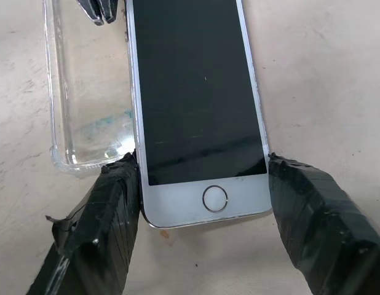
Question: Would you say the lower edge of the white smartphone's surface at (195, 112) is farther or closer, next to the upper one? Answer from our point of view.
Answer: Closer.

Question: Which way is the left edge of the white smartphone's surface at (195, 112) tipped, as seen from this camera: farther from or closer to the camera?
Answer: Closer.

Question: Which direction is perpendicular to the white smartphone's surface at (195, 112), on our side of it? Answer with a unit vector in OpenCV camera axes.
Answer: (0.23, -0.23, -0.94)

